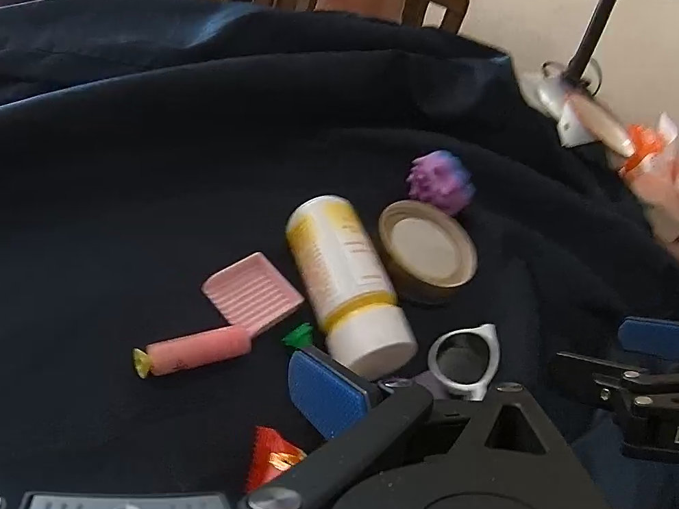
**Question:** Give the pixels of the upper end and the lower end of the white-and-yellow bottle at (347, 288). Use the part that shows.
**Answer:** (309, 200) and (381, 378)

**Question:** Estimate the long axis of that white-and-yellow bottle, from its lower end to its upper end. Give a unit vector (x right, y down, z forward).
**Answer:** x=-0.35, y=-0.77, z=0.54

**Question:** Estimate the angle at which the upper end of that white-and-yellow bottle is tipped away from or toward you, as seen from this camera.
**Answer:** 30 degrees away

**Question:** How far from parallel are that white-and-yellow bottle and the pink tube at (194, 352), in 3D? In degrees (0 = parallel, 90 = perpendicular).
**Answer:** 79 degrees

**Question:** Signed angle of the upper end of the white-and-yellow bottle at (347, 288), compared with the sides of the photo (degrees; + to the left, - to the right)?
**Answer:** 22

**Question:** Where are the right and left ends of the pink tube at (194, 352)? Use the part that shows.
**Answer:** (252, 338) and (135, 364)

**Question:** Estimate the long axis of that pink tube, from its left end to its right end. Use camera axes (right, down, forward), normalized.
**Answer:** x=0.75, y=-0.14, z=0.64

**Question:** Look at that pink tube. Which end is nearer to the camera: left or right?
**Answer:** left

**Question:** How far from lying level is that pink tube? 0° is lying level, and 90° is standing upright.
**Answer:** 5 degrees

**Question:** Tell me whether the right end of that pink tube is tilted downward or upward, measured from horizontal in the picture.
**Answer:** up

